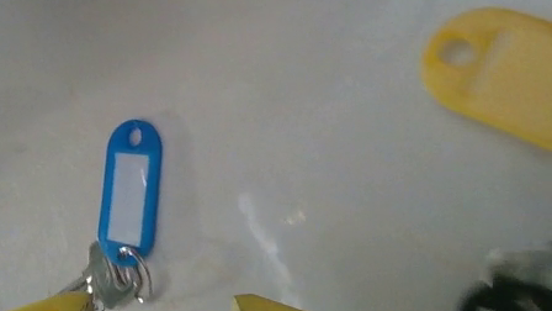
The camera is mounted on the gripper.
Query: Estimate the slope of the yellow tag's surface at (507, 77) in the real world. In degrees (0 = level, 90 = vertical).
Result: 1°
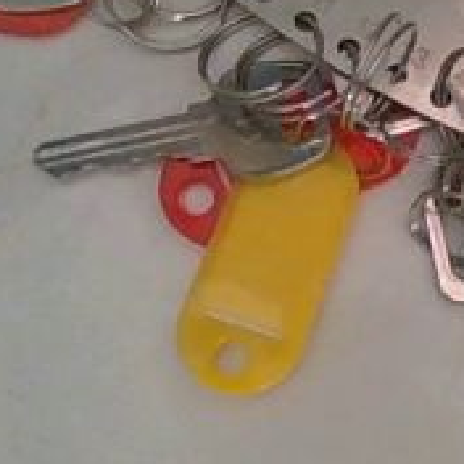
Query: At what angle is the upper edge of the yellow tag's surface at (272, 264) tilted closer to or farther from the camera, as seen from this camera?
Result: farther from the camera by 3°
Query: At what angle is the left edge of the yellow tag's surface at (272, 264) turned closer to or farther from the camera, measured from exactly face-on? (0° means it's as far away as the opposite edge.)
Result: 0°
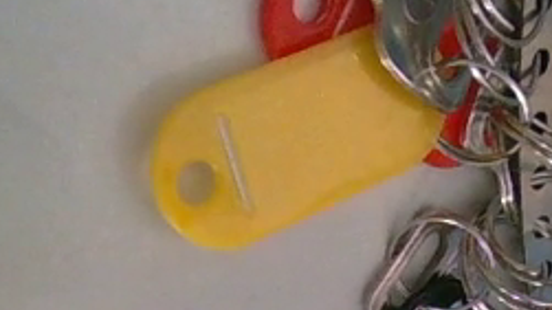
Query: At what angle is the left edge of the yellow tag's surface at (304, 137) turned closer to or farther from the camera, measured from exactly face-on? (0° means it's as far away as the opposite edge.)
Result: closer to the camera by 33°
